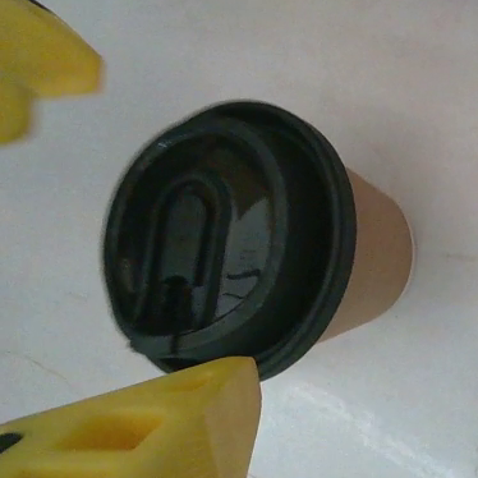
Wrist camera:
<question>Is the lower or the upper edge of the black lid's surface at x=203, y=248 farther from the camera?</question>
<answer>The upper edge</answer>
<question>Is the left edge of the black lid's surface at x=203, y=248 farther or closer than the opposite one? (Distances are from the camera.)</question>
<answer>Farther</answer>
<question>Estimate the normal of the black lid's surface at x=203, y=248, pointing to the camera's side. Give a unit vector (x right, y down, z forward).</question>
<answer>(-0.55, -0.17, -0.82)</answer>
